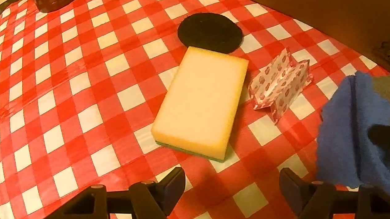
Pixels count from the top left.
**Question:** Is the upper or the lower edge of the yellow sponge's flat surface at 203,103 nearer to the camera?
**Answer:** The lower edge.

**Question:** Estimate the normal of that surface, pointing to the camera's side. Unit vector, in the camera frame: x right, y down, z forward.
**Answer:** x=0.00, y=-0.46, z=-0.89

